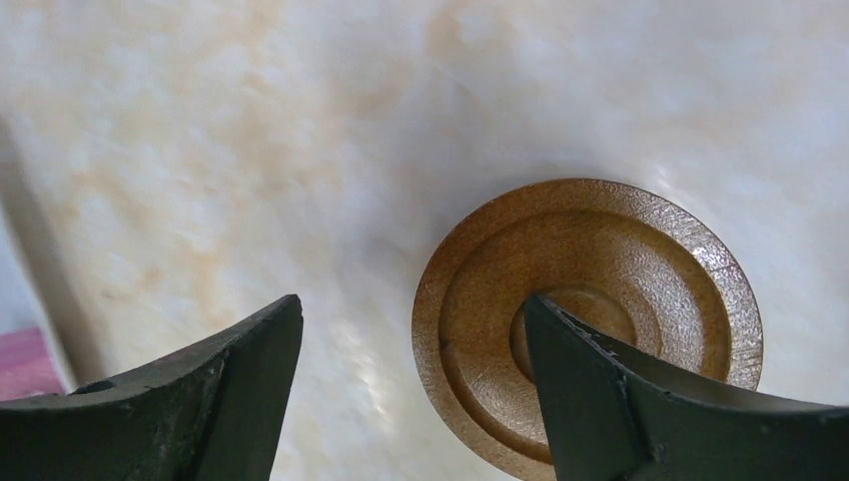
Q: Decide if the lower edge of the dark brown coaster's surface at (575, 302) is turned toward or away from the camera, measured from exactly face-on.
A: away from the camera
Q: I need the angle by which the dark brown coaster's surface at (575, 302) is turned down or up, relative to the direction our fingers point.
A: 41° up
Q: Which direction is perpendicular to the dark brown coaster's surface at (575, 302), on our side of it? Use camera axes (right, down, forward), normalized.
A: x=-0.27, y=0.13, z=-0.95
